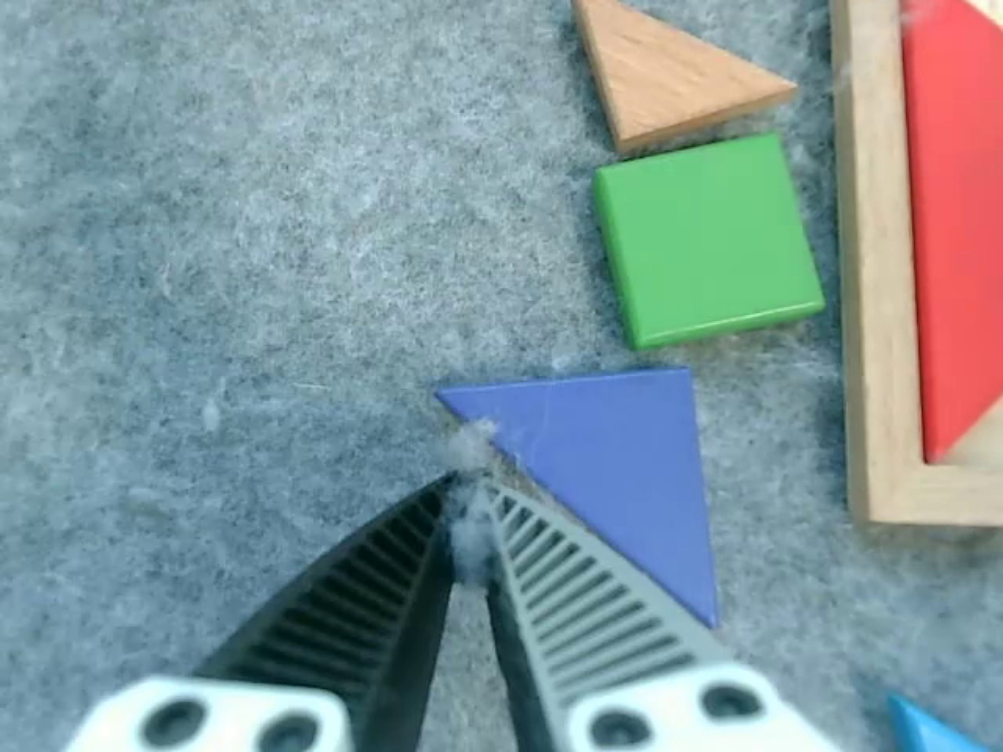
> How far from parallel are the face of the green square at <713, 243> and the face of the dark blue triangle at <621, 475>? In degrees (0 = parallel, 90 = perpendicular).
2°
